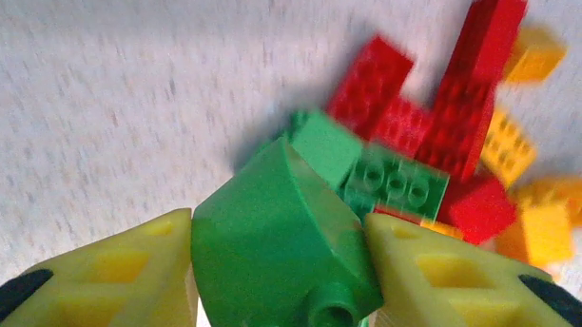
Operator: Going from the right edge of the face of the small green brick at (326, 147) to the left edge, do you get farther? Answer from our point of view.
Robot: no
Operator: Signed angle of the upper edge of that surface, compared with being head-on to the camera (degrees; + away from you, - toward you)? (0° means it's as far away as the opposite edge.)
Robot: -6
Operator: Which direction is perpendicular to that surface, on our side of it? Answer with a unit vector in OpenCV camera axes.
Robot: x=0.16, y=0.14, z=-0.98
